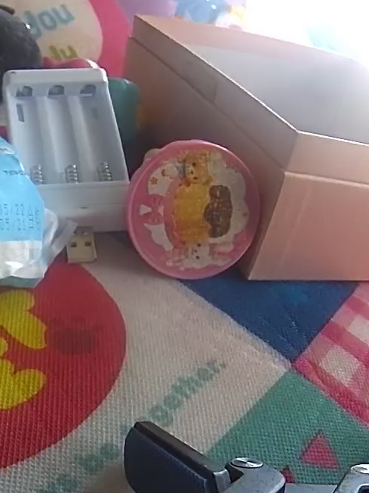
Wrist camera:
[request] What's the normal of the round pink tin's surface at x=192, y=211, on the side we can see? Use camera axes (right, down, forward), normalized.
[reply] (0.26, 0.34, -0.90)
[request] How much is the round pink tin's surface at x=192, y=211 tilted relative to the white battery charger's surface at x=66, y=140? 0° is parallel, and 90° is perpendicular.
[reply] 40 deg
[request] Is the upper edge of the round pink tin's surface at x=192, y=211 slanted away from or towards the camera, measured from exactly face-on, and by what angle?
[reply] 17 deg towards
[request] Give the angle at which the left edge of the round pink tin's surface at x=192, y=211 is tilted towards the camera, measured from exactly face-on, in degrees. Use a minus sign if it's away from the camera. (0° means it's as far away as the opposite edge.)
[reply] 17
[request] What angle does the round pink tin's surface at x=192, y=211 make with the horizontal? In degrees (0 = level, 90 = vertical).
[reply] 75 deg
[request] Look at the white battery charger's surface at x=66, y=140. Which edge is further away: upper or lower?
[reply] Upper
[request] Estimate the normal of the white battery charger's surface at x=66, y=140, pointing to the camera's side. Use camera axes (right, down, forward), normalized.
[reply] (0.29, -0.34, -0.89)
